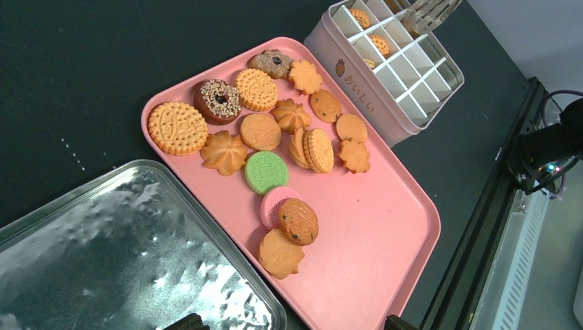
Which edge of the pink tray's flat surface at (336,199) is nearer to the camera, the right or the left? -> left
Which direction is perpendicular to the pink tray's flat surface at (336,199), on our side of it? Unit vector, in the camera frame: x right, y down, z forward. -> (0.49, -0.30, -0.82)
